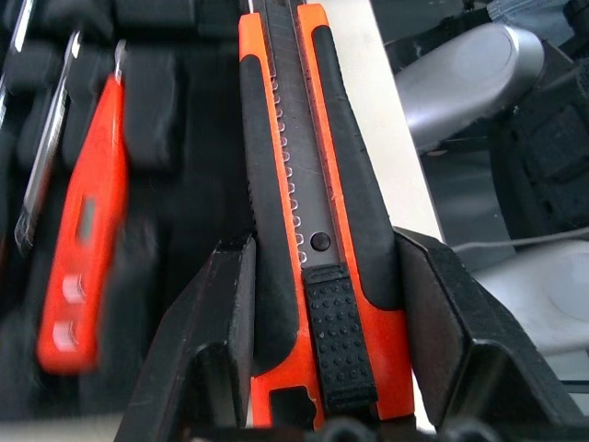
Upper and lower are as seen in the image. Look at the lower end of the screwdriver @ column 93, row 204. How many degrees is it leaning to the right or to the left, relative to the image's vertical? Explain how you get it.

Ends: lower column 62, row 373; upper column 124, row 41
Result: 11° to the left

